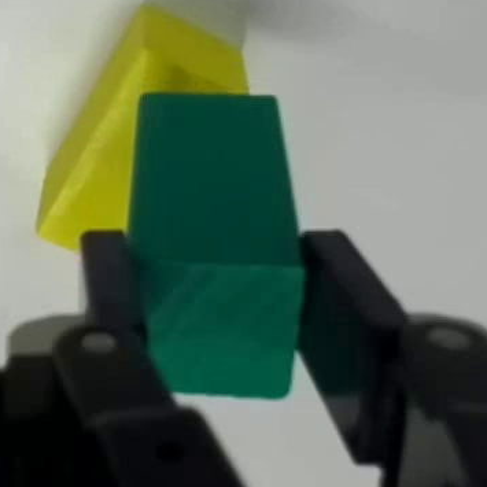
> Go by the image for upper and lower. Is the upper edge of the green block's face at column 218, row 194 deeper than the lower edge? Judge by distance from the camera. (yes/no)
yes
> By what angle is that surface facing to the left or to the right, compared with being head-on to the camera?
5° right
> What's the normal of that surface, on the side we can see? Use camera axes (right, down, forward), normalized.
x=0.07, y=-0.79, z=-0.61
